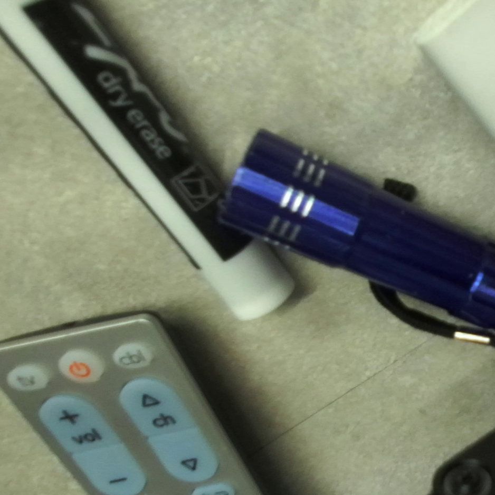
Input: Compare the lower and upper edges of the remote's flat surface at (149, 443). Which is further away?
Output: lower
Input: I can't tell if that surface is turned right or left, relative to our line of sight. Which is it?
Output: left
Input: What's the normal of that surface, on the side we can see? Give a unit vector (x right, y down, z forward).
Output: x=-0.25, y=0.44, z=-0.86
